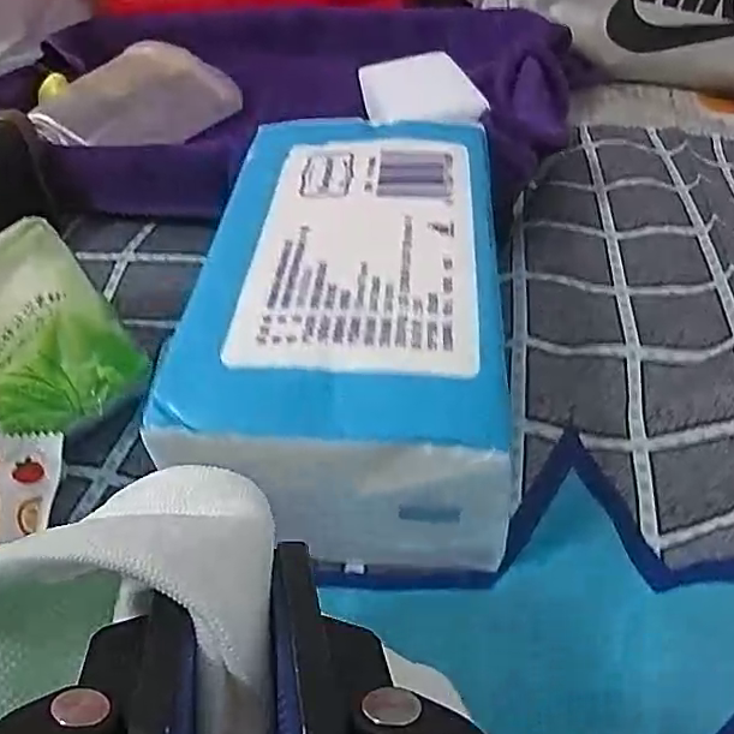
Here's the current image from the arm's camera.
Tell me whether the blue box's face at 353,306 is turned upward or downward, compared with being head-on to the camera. up
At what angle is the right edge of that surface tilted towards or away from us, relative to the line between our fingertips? towards by 10°
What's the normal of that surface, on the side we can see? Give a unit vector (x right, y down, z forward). [-0.05, -0.70, -0.72]
